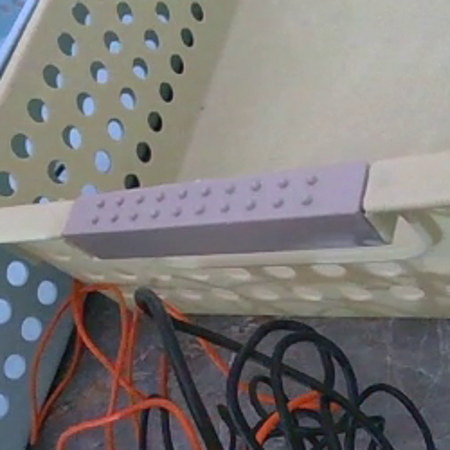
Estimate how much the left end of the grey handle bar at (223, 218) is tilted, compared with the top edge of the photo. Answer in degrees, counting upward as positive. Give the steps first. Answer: Ends: left (63, 231); right (382, 205)
Result: -5
